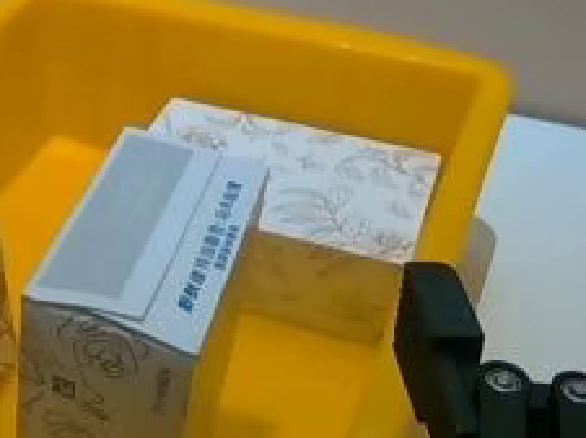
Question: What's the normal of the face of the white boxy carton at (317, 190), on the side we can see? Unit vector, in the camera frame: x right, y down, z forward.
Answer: x=0.07, y=-0.78, z=-0.63

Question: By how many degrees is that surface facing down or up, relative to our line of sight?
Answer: up by 53°

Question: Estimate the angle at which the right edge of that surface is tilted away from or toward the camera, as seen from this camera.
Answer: away from the camera by 8°

